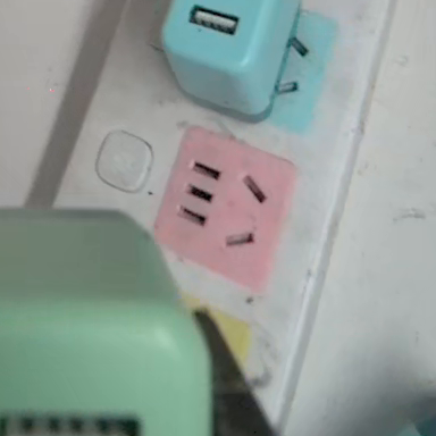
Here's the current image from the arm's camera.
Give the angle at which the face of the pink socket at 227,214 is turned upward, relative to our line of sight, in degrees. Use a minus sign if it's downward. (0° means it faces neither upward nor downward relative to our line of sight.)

7

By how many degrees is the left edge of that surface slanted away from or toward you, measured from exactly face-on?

8° away.

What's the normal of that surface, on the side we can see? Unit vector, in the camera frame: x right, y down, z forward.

x=-0.15, y=-0.12, z=-0.98

